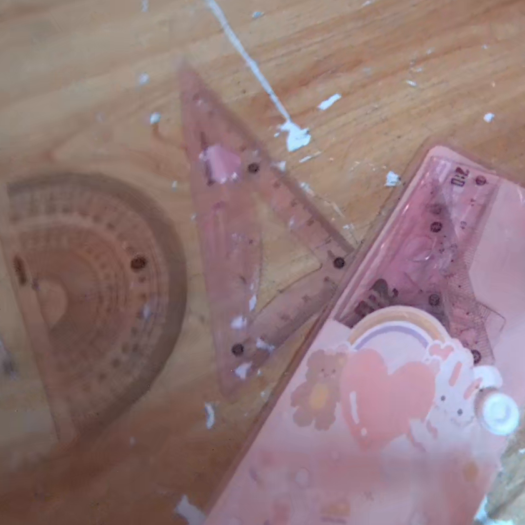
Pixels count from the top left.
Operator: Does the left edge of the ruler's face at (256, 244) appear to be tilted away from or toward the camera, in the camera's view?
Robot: Away from the camera
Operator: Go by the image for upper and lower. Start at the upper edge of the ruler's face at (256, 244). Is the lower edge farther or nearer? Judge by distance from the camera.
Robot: Nearer
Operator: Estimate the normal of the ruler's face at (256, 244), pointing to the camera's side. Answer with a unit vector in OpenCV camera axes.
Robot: [-0.30, -0.34, -0.89]
